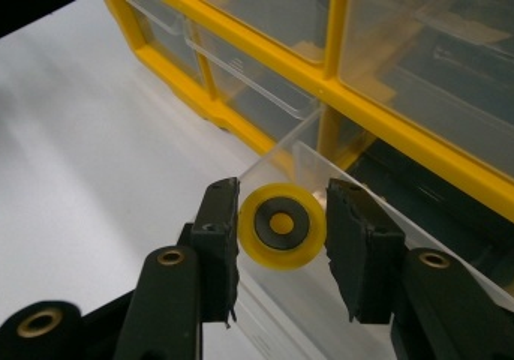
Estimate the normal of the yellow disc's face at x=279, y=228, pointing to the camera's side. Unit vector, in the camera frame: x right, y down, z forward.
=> x=-0.01, y=-0.27, z=-0.96
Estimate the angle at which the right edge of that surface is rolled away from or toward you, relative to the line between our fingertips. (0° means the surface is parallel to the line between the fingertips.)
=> 2 degrees toward me
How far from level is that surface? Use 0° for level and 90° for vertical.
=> 16 degrees
